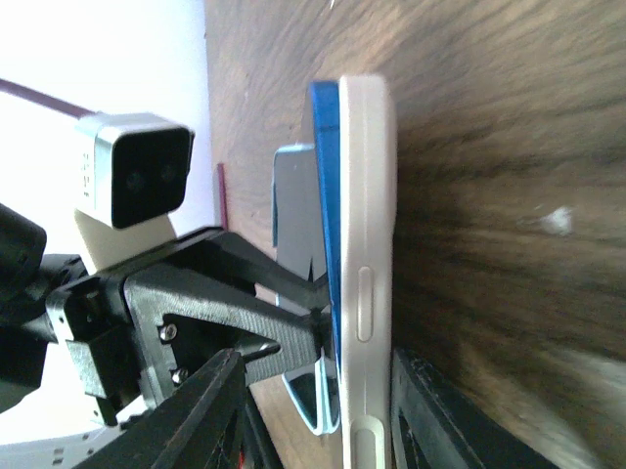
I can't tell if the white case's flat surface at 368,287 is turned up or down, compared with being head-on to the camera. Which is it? Down.
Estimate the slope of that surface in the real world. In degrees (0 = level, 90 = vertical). 66°.
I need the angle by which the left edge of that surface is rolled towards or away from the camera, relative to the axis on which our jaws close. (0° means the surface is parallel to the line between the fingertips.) 3° away from the camera.
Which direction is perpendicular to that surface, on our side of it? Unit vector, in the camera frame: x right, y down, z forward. x=-0.06, y=0.13, z=-0.99
